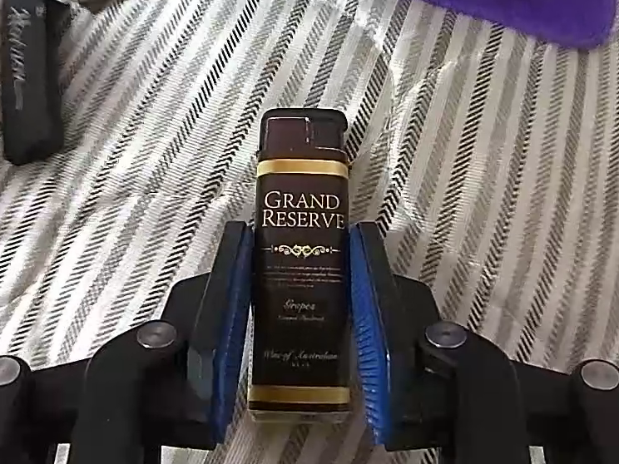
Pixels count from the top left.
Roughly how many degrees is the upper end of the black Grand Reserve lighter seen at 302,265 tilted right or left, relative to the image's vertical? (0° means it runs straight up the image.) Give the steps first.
Ends: upper 305,109; lower 299,420
Result: right by 1 deg
